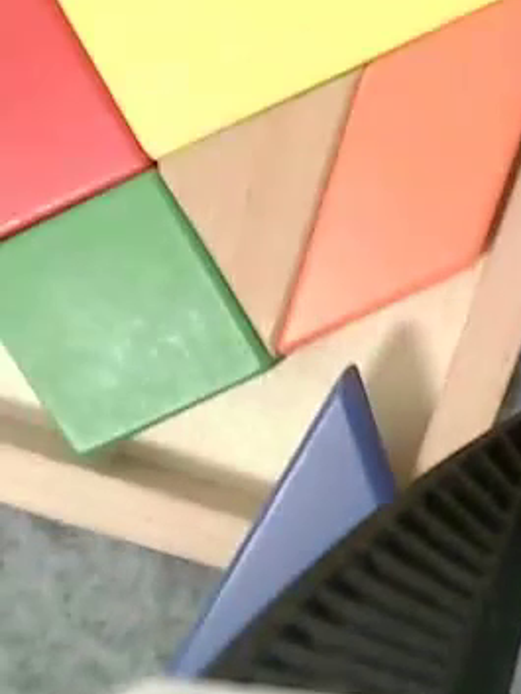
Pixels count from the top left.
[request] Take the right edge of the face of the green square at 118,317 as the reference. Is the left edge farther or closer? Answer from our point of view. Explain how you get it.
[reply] Normal (right, down, forward): [-0.37, 0.25, -0.89]
Result: farther
